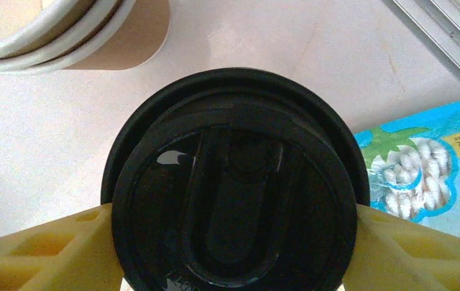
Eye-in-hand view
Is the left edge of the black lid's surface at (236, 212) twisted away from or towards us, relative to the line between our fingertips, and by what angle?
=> away by 2°
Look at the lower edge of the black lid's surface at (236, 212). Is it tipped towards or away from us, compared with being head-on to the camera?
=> away
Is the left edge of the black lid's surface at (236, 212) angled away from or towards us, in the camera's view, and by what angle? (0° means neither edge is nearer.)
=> away by 2°
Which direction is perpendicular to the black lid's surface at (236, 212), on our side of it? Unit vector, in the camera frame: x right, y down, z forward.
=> x=-0.05, y=0.24, z=-0.97
